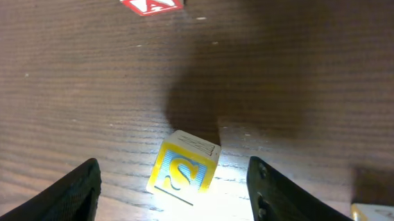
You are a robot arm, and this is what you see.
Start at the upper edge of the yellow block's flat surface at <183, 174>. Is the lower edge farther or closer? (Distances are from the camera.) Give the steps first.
Normal (right, down, forward): [-0.15, 0.09, -0.99]
Result: Farther.
